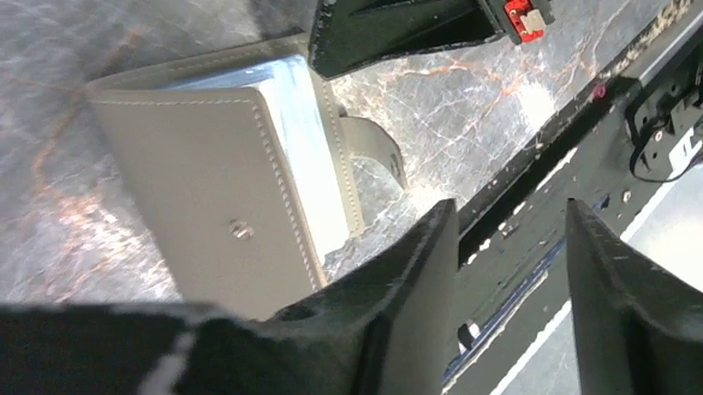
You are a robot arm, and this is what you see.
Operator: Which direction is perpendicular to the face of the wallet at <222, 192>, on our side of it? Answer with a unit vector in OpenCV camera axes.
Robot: x=-0.49, y=0.52, z=-0.70
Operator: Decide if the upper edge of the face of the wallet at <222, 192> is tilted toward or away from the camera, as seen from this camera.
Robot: toward the camera
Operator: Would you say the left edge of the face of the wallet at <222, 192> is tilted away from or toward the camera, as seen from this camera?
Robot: away from the camera
